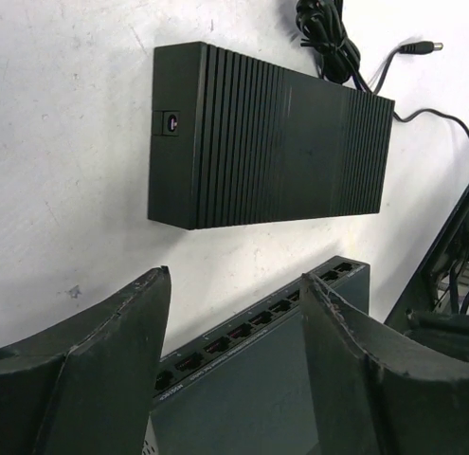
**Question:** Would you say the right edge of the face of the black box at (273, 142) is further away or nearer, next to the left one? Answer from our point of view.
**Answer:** further away

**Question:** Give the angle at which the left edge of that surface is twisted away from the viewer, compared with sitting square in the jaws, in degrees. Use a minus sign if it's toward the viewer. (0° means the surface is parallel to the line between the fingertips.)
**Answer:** -45

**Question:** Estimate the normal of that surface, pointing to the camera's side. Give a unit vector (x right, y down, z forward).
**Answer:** [0.67, 0.19, -0.72]

